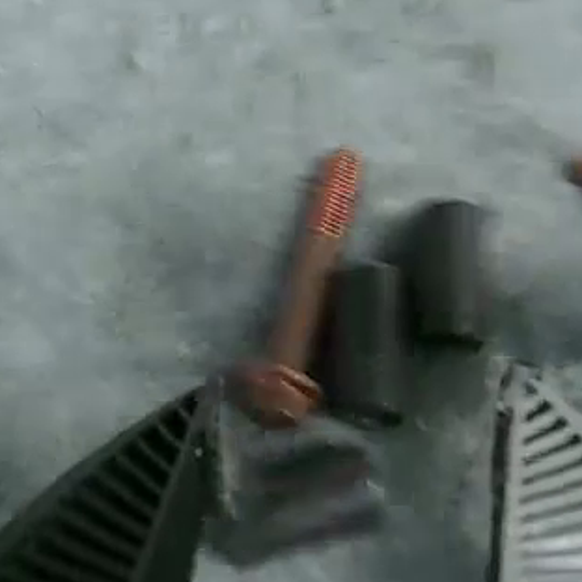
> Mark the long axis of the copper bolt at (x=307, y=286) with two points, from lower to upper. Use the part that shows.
(x=268, y=424) and (x=345, y=149)
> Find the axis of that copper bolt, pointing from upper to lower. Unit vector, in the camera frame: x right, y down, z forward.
[-0.24, 0.83, -0.50]
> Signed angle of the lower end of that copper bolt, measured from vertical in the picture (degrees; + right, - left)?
-16
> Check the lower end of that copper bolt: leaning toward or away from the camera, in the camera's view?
Toward.
